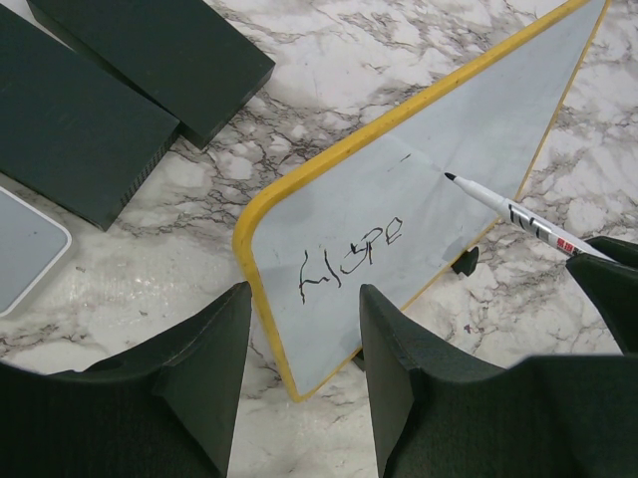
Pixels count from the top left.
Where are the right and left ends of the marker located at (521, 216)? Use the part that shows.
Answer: (610, 266) and (444, 174)
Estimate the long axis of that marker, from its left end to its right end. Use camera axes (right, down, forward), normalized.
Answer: [0.74, 0.54, -0.41]
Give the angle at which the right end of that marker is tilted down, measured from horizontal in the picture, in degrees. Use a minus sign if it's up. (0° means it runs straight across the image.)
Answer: 29
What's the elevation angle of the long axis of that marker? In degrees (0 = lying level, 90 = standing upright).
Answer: 31 degrees
